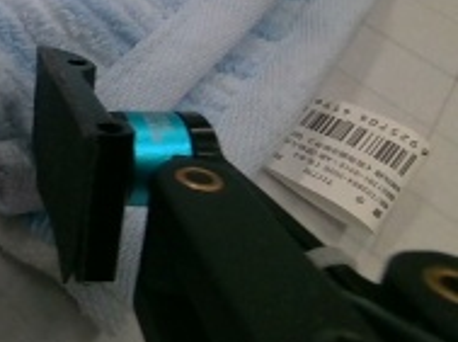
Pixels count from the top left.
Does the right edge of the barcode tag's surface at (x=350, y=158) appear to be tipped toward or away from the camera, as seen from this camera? away
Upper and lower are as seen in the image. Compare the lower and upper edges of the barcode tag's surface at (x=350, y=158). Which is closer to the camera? lower
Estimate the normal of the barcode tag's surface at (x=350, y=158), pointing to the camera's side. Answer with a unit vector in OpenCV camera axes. (0.47, -0.38, -0.80)
